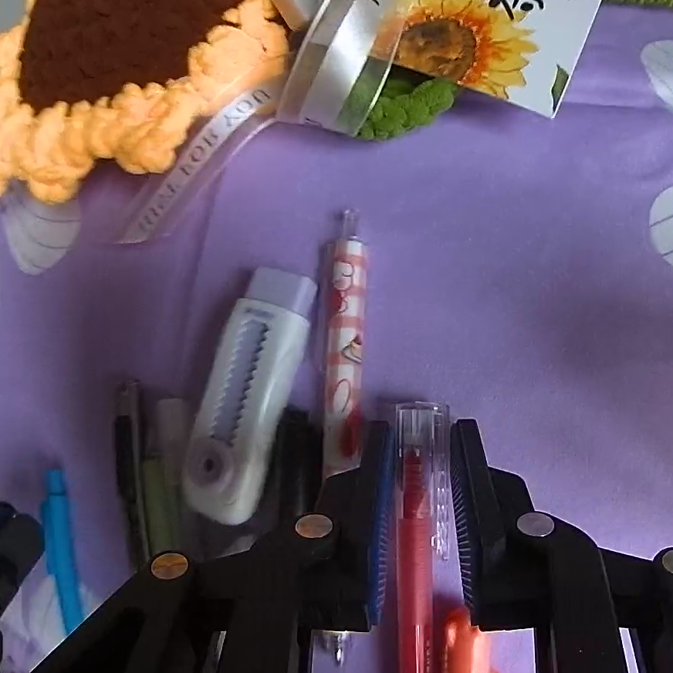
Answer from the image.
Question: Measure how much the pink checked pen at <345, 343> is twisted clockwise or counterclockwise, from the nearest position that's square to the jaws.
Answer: 0 degrees

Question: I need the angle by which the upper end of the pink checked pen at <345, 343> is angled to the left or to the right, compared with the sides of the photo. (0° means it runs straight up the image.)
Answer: Right by 2 degrees

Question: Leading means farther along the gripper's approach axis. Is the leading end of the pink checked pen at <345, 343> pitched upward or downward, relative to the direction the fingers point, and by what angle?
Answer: Up by 58 degrees

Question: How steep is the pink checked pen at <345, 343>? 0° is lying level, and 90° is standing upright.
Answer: 2 degrees

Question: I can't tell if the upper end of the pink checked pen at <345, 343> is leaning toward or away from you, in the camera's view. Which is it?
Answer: Away

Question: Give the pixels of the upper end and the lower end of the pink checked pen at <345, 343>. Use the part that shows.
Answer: <352, 212> and <342, 474>

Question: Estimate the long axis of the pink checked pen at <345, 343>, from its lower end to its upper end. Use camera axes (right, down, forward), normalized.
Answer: x=0.05, y=-0.97, z=0.25

